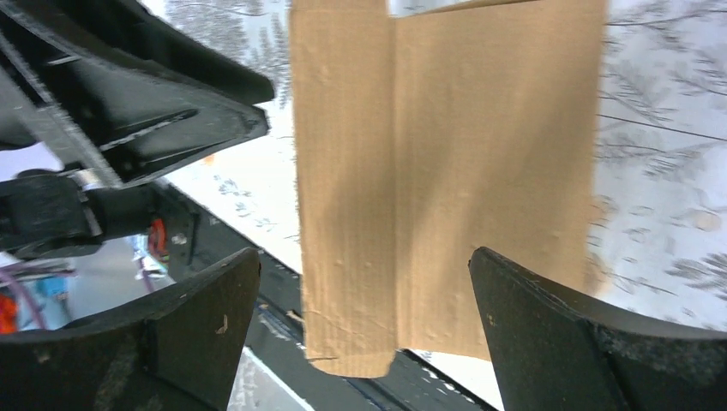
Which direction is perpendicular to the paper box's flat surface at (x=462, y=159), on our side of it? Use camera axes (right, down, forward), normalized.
x=-0.19, y=0.17, z=-0.97

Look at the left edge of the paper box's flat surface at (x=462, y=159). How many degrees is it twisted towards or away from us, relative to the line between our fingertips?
Away from us by 10 degrees.

